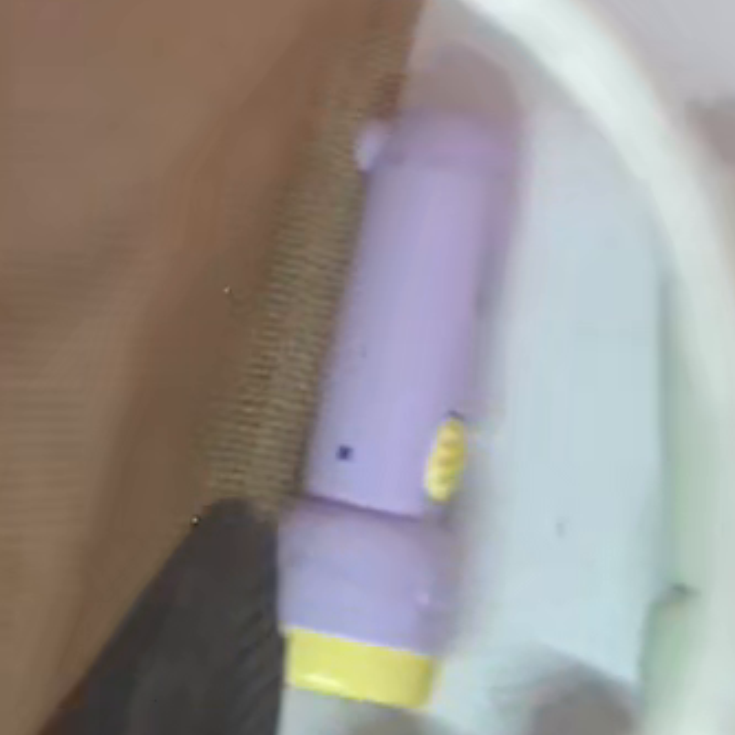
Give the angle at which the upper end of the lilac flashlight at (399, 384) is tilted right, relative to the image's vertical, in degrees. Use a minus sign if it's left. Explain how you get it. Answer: Ends: upper (449, 110); lower (341, 699)
Result: 10
